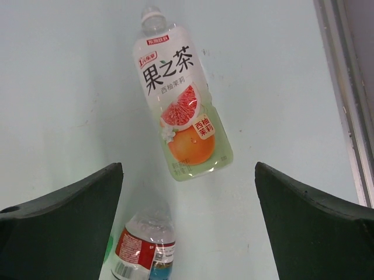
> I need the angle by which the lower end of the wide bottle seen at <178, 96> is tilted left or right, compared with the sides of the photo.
17 degrees right
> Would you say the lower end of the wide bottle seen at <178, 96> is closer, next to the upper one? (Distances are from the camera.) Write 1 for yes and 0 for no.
1
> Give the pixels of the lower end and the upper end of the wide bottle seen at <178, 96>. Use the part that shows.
<202, 174> and <151, 6>
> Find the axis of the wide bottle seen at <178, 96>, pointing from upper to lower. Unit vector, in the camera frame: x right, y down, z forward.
x=0.29, y=0.95, z=-0.09
